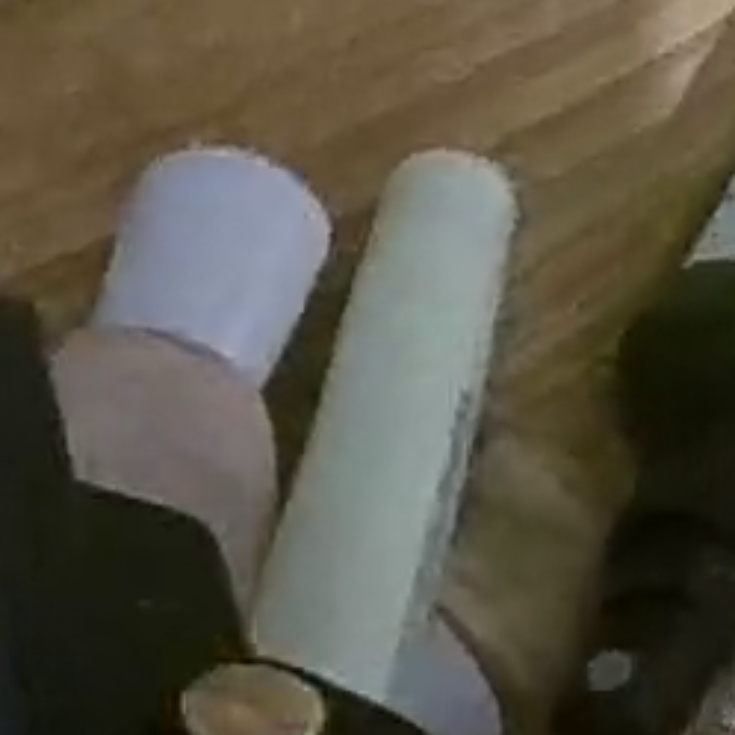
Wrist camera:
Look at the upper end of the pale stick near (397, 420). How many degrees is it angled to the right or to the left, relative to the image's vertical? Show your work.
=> Ends: upper (463, 150); lower (320, 686)
Result: 15 deg right
